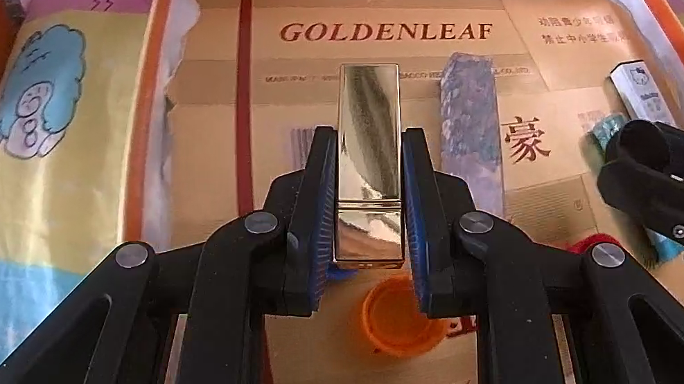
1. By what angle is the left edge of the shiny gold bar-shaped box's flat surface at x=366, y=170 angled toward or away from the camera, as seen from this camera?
4 degrees toward
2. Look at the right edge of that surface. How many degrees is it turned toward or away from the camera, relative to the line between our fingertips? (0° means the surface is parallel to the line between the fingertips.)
4 degrees away
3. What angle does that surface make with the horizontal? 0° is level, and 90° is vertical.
10 degrees
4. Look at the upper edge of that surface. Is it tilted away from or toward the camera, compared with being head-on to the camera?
Away
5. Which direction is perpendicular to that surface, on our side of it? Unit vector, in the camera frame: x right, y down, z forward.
[0.01, -0.22, -0.98]
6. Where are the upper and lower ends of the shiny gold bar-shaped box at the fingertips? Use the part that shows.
x=370, y=64 and x=367, y=269
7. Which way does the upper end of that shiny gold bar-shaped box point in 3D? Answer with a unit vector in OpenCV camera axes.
[0.04, -0.97, 0.22]
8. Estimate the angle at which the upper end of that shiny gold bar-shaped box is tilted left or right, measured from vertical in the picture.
1 degree right
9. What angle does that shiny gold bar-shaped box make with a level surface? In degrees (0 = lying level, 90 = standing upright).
8 degrees
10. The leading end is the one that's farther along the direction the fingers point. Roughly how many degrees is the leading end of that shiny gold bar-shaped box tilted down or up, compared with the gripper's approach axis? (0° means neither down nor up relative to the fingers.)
40 degrees up
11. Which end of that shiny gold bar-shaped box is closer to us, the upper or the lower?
Lower
